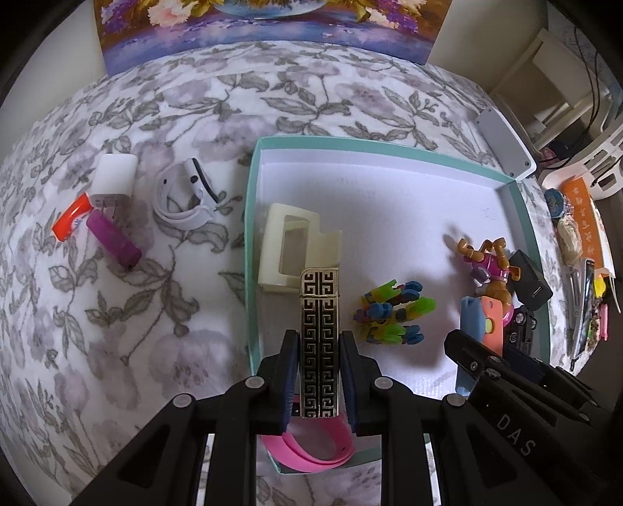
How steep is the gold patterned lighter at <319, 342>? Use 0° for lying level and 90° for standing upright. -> 2°
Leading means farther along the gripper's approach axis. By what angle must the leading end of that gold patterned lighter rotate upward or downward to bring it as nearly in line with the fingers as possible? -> turn it 60° down
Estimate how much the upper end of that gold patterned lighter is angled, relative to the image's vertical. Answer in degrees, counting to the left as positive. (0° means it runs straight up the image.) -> 0
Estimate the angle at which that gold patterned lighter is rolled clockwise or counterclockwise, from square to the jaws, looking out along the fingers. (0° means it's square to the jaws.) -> 1° CCW
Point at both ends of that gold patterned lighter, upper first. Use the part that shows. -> <318, 267> and <320, 417>
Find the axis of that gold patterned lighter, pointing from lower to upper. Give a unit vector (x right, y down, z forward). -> x=0.00, y=-0.94, z=0.33
